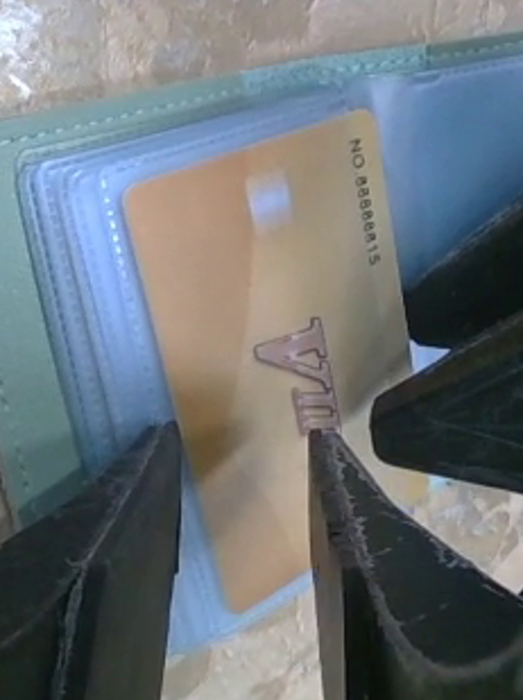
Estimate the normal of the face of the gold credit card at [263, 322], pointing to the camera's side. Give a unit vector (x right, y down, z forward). x=0.57, y=0.22, z=-0.79
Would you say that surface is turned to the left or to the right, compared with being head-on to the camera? To the right.
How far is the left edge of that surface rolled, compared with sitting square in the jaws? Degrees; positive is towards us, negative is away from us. 36
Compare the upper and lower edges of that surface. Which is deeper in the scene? The lower edge.
